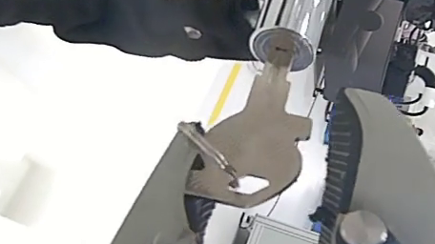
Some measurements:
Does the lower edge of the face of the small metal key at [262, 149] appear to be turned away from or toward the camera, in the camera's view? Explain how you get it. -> Normal (right, down, forward): x=-0.06, y=-0.59, z=-0.80
Result: Toward the camera
